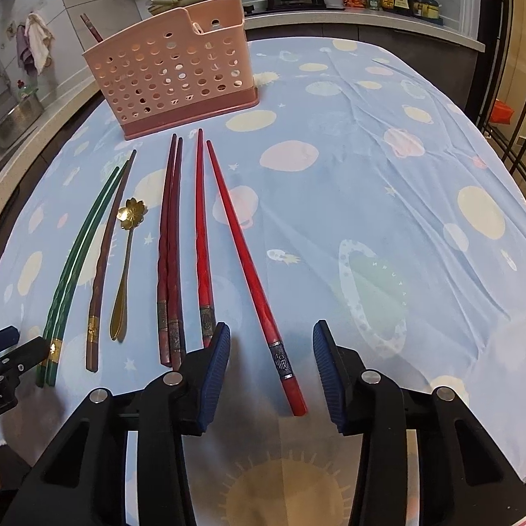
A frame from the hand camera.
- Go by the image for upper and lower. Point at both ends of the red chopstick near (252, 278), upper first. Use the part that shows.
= (208, 140) and (301, 415)
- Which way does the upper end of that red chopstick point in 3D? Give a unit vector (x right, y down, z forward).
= [-0.30, -0.81, 0.51]
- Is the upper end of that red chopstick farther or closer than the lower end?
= farther
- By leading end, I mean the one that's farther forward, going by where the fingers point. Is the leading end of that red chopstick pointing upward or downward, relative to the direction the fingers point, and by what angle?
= 44 degrees up
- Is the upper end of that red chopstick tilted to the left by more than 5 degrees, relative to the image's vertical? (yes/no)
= yes
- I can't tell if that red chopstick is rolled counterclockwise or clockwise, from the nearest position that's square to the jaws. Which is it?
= CCW
